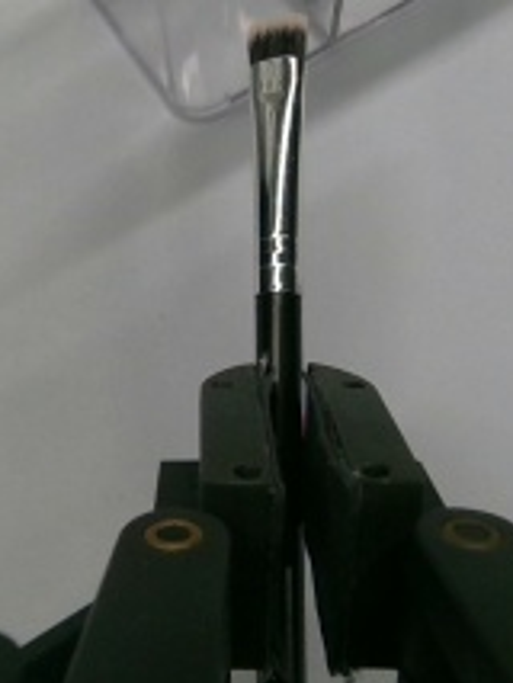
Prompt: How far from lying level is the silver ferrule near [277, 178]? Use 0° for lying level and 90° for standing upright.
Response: 5°

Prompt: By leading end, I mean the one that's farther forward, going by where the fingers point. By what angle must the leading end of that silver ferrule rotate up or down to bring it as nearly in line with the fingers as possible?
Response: Turn it 60° down

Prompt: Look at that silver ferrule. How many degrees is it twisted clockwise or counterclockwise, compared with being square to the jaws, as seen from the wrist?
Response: 1° clockwise

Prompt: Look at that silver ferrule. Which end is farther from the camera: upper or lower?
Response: Upper

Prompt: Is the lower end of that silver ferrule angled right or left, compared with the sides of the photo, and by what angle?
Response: 0°

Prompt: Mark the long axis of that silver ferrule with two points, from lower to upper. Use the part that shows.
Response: [277, 290] and [278, 56]

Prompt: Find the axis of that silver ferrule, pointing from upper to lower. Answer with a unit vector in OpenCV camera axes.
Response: [-0.01, 0.96, -0.27]

